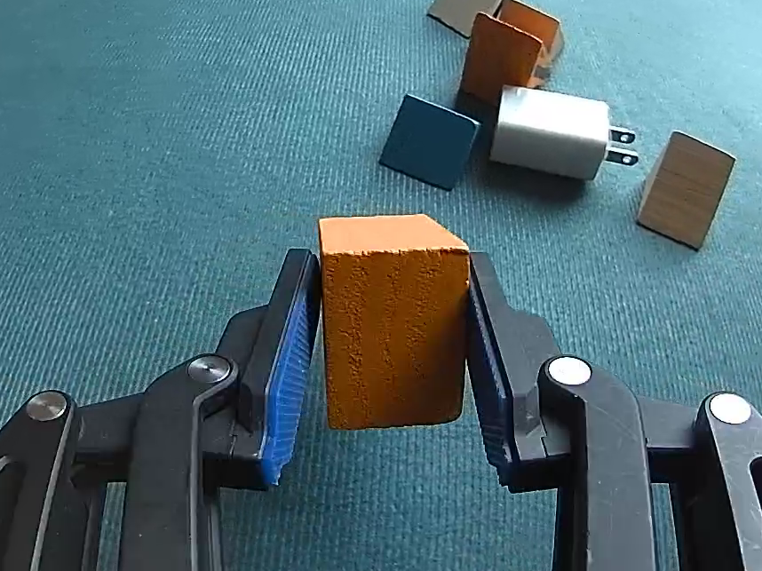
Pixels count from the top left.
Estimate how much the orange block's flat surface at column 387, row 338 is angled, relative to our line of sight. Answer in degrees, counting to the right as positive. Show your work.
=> Normal (right, down, forward): (0.09, 0.29, -0.95)
Result: 7
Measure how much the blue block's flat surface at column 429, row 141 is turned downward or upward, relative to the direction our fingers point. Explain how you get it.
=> Normal (right, down, forward): (-0.23, 0.23, -0.94)
Fingers: (-0.01, -0.54, 0.84)
Result: Upward by 19 degrees
